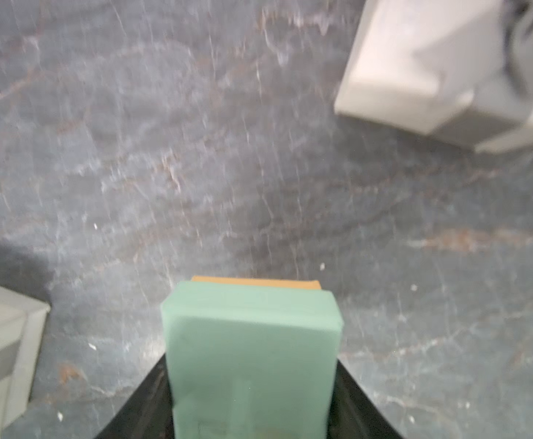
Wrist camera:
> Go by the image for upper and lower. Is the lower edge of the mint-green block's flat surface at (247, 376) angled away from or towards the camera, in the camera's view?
away
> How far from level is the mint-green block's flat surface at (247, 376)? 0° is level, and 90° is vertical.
7°
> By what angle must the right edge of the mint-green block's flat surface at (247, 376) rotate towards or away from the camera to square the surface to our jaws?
turn it 6° away from the camera
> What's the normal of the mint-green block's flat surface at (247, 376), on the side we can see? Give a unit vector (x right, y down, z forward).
x=-0.04, y=0.17, z=-0.98
